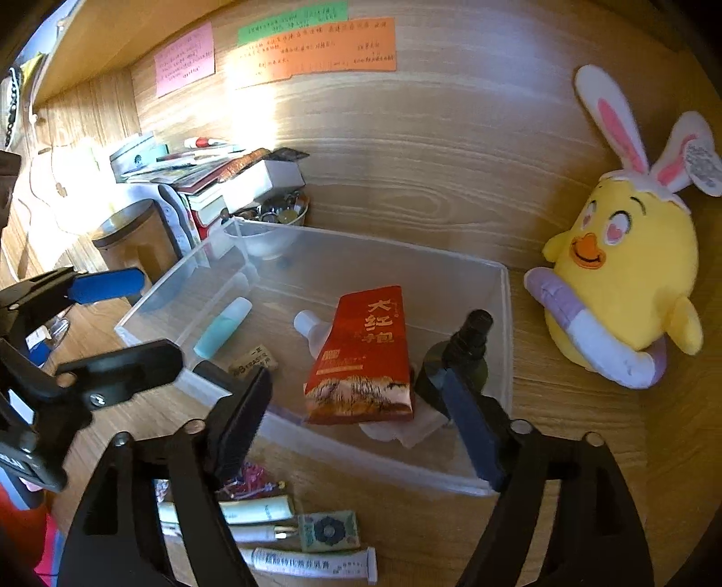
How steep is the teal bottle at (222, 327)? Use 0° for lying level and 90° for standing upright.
3°

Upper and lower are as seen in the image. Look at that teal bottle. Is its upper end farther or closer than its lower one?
farther

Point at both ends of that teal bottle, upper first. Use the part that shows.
(247, 298) and (197, 357)

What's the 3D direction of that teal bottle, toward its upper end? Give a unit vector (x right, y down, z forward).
x=0.43, y=-0.67, z=0.61

